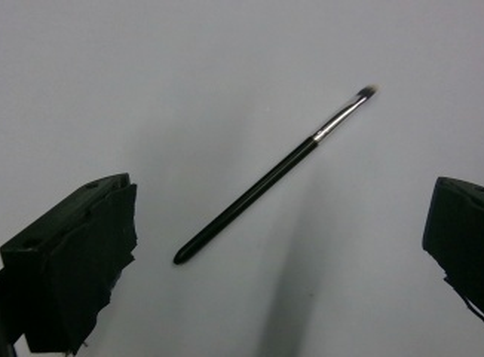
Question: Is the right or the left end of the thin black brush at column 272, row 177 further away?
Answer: right

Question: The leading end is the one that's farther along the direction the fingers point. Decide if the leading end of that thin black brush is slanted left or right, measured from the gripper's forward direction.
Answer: right

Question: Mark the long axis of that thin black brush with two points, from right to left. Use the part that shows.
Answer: column 373, row 87 and column 175, row 263

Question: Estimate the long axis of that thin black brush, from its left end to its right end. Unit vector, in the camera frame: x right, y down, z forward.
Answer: [0.75, -0.65, 0.15]

